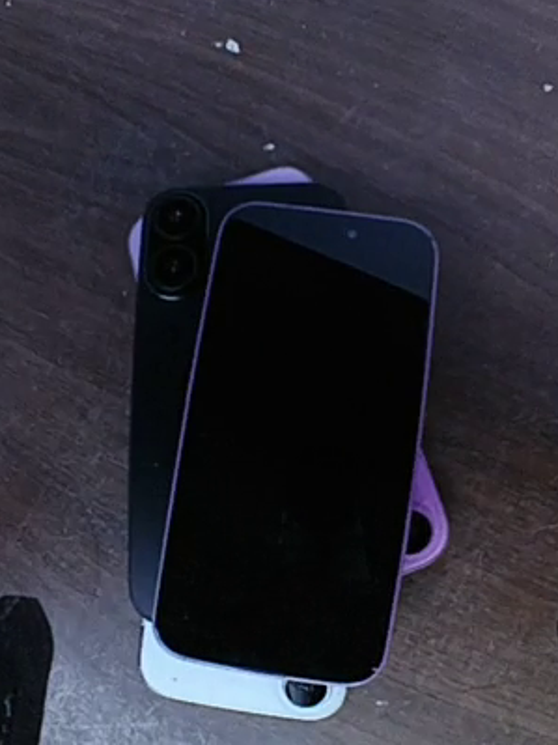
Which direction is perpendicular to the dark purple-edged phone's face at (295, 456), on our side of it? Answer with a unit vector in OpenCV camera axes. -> [-0.07, -0.15, -0.99]
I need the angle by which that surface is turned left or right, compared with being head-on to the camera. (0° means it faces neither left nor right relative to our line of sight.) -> left by 3 deg
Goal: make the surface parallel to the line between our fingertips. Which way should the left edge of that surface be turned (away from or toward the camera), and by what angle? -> turn it toward the camera by 2 deg
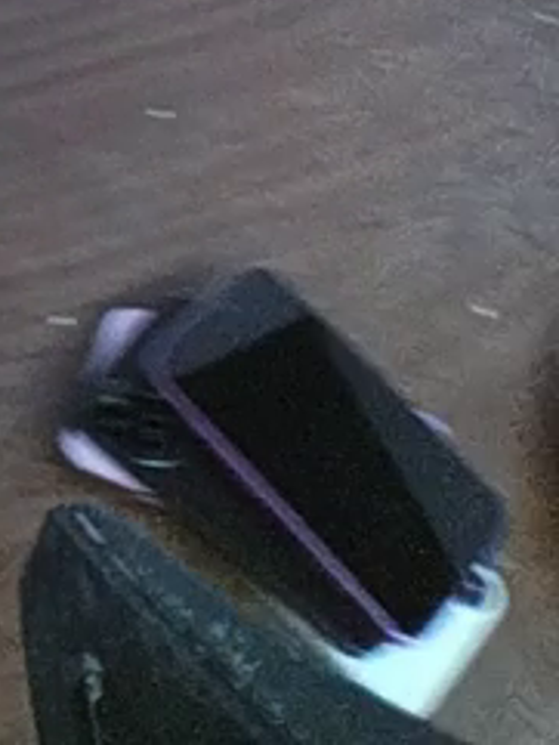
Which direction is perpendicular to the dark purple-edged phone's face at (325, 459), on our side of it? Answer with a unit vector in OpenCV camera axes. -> [0.38, -0.45, -0.81]
